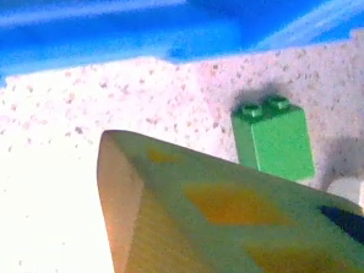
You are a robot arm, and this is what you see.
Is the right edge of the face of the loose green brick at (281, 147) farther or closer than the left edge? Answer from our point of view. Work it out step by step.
Normal (right, down, forward): [0.50, 0.32, -0.81]
Result: farther
